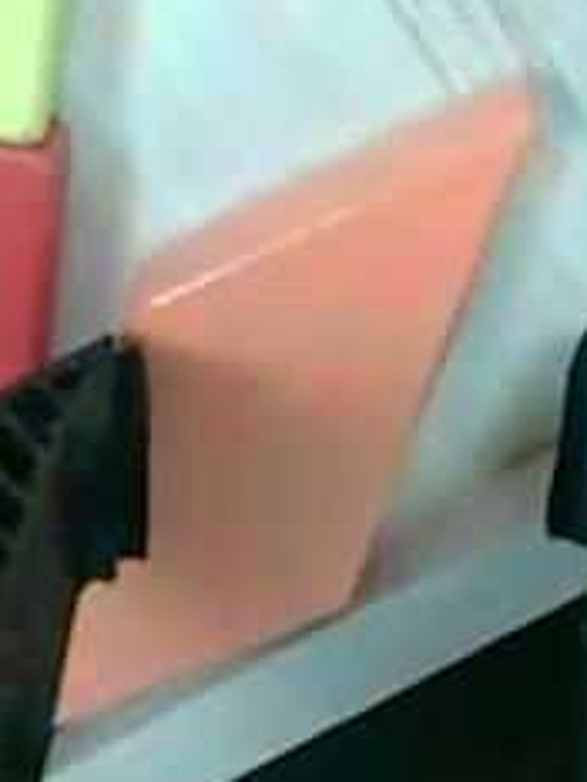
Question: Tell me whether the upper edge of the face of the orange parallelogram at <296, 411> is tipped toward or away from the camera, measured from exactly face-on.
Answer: toward

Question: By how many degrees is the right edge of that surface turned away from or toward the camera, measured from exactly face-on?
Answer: 0°

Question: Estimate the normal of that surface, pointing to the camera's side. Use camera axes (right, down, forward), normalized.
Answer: (0.00, 0.53, -0.85)

